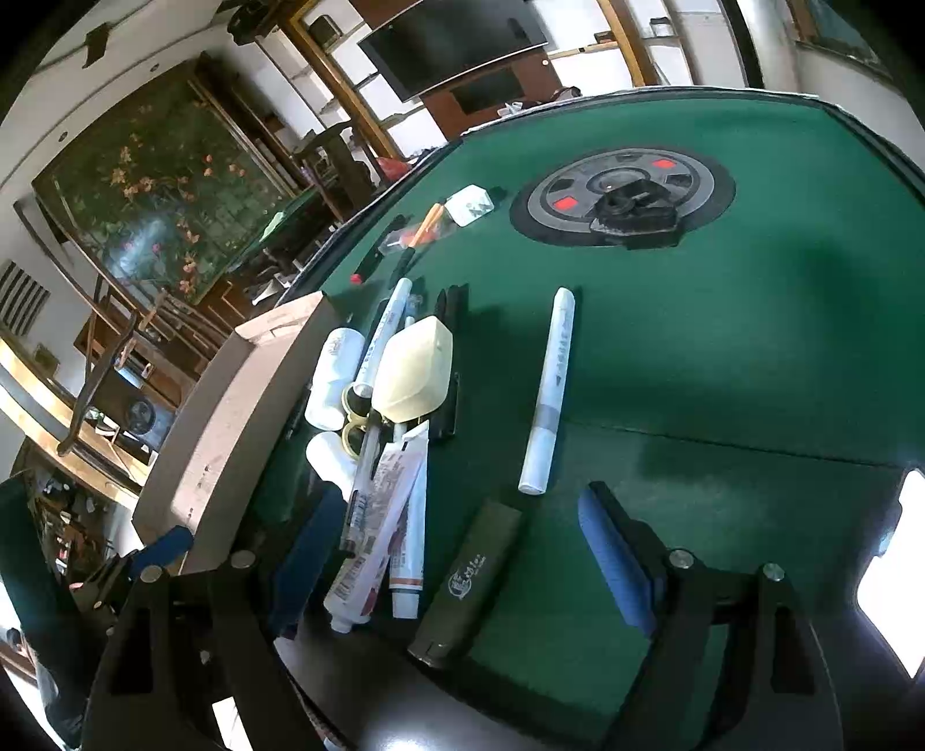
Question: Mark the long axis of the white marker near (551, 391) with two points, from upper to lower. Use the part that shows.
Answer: (565, 287) and (532, 495)

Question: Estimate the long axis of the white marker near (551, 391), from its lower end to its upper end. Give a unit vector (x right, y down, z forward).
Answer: [0.26, -0.82, 0.51]

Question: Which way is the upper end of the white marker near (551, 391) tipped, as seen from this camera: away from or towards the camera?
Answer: away

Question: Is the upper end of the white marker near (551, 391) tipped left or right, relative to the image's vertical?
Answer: right

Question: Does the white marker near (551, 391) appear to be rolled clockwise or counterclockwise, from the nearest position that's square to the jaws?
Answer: clockwise

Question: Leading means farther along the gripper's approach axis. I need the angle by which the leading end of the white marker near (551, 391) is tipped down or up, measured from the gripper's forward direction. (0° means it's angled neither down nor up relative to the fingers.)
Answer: up by 45°

